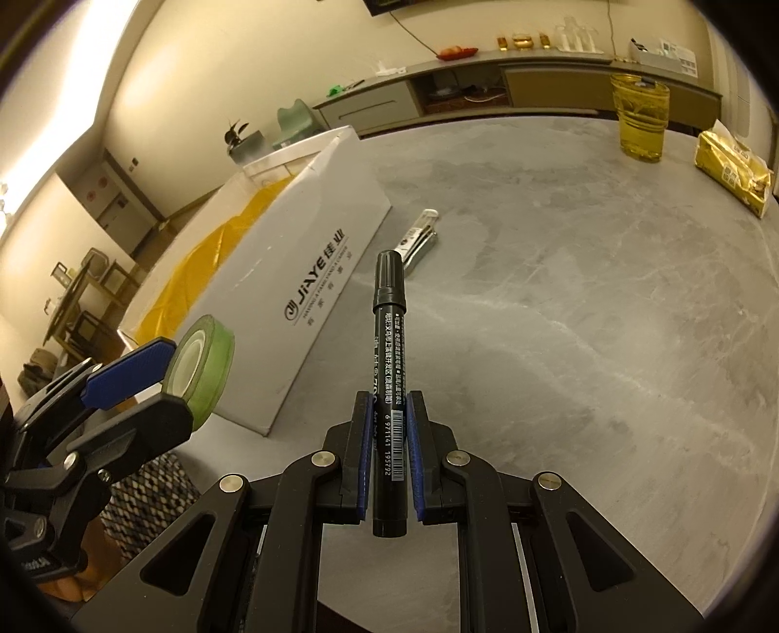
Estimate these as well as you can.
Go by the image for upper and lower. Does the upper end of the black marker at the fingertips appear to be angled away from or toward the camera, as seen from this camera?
Away.
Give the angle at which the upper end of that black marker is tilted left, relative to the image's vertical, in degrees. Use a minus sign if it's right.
0
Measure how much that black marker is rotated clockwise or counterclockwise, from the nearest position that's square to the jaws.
0 deg.
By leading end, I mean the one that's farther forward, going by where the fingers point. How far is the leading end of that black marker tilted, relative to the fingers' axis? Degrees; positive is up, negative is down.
47
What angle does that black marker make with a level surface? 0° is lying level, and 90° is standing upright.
7 deg.
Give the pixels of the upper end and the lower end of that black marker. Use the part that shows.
[388, 250] and [390, 537]
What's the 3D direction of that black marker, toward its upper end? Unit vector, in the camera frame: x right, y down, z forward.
(-0.01, -0.87, 0.49)
